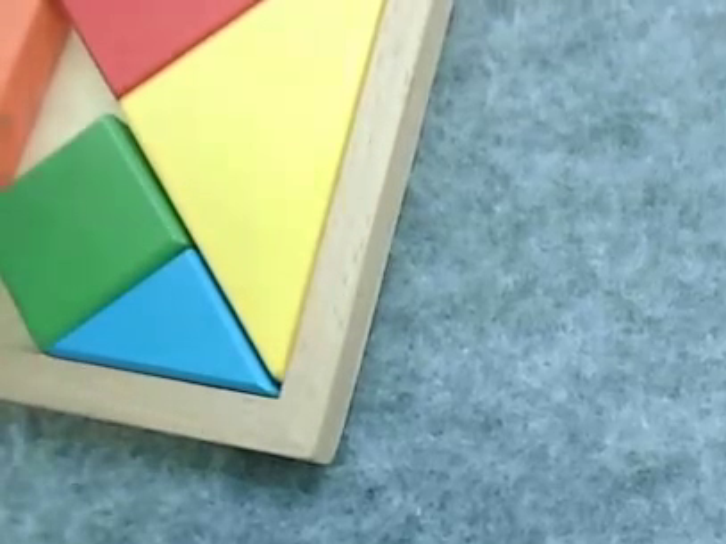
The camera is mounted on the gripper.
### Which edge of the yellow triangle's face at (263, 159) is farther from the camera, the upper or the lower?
the upper edge

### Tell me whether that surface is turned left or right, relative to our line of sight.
left

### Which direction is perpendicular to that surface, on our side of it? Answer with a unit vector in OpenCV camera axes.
x=-0.38, y=-0.34, z=-0.86

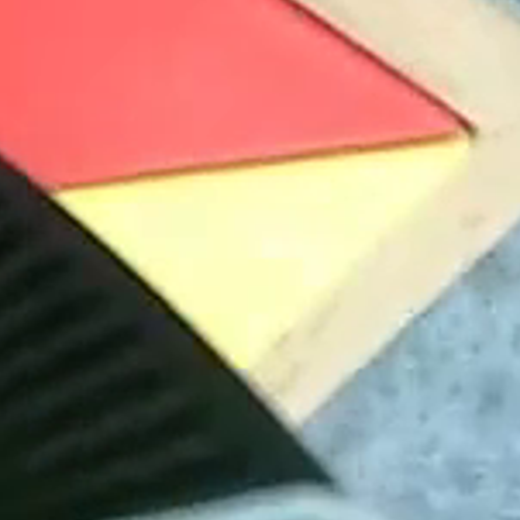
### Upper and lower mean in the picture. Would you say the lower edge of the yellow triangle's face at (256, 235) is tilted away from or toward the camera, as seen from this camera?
away from the camera

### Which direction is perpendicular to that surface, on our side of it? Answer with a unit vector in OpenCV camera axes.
x=0.21, y=0.64, z=-0.74

